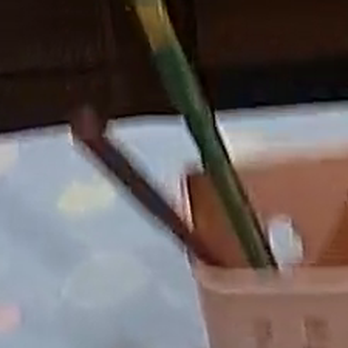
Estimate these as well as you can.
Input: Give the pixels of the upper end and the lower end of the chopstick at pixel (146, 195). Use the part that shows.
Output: (71, 114) and (223, 274)
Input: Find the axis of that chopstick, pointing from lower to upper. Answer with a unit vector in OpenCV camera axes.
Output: x=-0.44, y=-0.50, z=-0.74
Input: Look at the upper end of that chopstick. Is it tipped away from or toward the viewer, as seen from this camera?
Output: Toward the viewer
